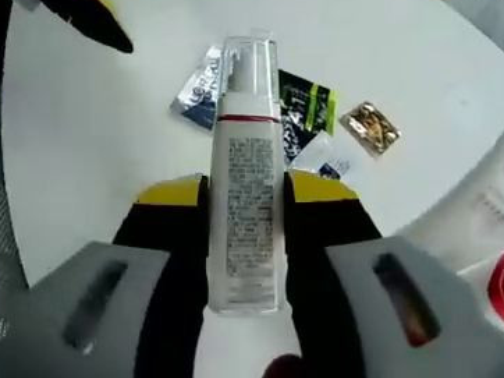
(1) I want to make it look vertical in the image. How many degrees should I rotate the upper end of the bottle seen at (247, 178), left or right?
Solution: Turn it left by 3 degrees
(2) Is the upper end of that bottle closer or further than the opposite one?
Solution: Further
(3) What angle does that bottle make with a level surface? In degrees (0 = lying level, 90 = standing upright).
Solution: 19 degrees
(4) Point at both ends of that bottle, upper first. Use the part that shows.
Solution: (253, 37) and (240, 314)
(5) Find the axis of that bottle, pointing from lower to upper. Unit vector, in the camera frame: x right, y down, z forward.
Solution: [0.04, -0.99, 0.10]
